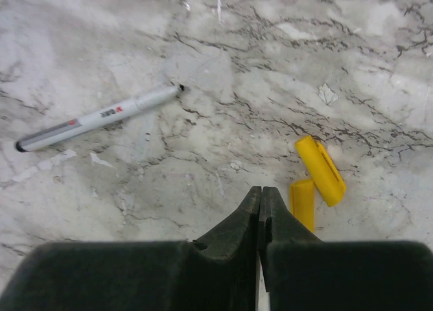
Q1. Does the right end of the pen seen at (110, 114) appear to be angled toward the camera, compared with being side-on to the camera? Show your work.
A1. Ends: right (184, 87); left (16, 149)
Axis, left to right (right, down, forward): [0.88, -0.27, -0.39]
Result: yes

